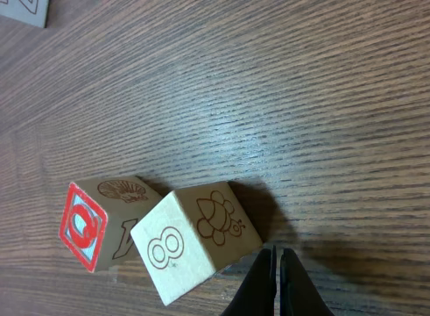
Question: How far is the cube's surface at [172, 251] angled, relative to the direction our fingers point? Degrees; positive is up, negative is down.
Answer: 21

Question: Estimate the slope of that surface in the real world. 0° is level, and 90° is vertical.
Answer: 2 deg

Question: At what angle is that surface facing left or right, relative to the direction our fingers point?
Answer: 26 deg left

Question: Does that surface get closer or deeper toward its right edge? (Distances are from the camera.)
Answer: closer

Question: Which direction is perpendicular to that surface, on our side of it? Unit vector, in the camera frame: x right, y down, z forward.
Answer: x=-0.61, y=0.05, z=-0.79

